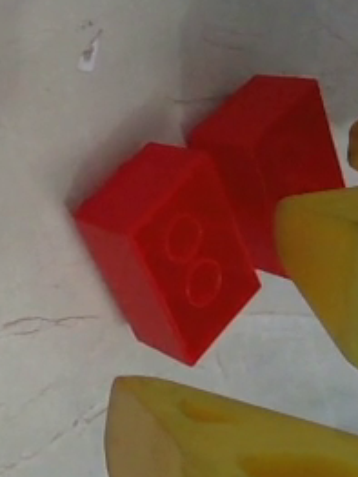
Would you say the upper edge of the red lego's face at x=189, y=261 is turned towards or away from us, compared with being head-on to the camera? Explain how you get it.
Normal (right, down, forward): x=0.76, y=0.22, z=-0.61
Result: Towards.
